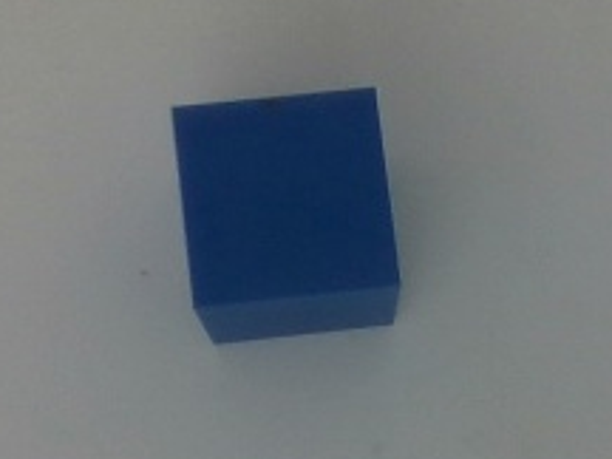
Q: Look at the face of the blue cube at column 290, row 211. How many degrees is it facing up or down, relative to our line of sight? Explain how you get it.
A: Normal (right, down, forward): (-0.03, -0.32, -0.95)
Result: Up by 19°
